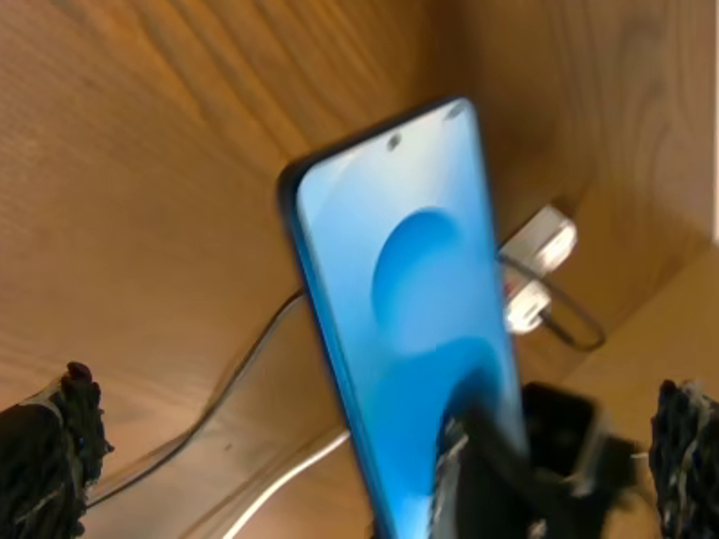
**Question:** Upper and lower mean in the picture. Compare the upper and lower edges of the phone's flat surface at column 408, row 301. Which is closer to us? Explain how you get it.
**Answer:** Normal (right, down, forward): [0.66, 0.25, -0.71]
Result: the upper edge

